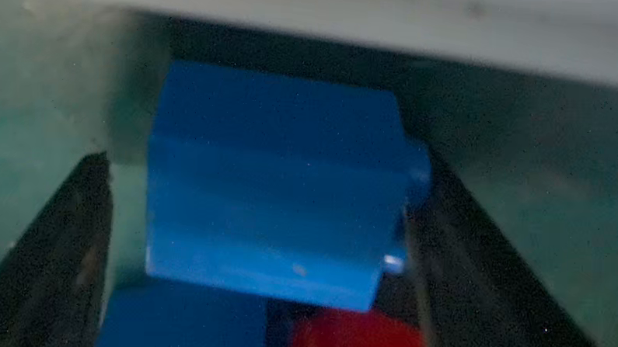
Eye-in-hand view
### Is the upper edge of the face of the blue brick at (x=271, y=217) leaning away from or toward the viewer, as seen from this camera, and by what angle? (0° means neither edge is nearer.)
toward by 48 degrees

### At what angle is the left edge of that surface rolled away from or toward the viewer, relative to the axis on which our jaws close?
away by 5 degrees

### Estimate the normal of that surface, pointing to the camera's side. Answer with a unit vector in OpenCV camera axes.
[0.02, 0.70, -0.72]

